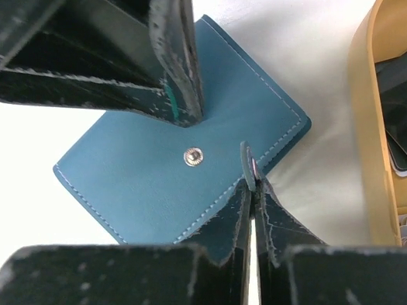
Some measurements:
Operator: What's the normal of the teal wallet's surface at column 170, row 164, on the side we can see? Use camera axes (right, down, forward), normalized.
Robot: x=-0.19, y=-0.08, z=-0.98
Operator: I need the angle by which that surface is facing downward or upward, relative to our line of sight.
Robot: up by 3°
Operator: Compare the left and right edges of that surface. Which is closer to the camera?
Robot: right
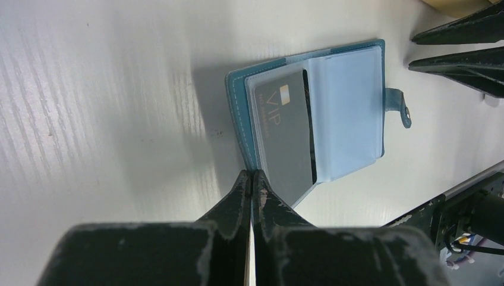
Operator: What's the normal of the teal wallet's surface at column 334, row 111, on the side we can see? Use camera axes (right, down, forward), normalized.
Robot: x=0.47, y=0.21, z=-0.86
